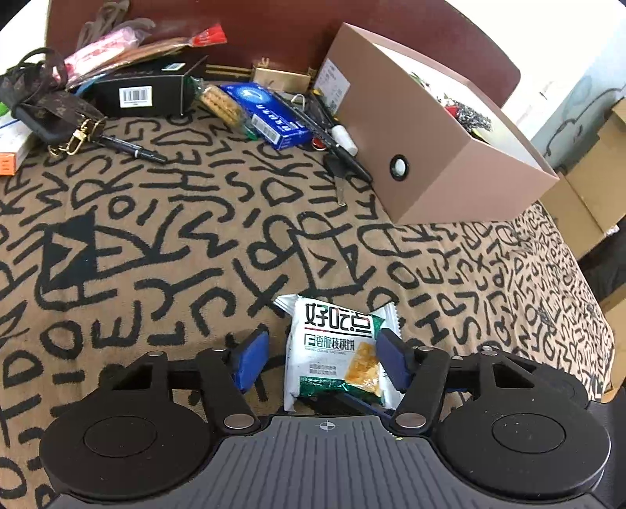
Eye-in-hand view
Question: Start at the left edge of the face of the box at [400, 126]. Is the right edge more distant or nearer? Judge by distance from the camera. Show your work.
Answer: Normal (right, down, forward): x=-0.88, y=0.12, z=-0.45
Result: Nearer

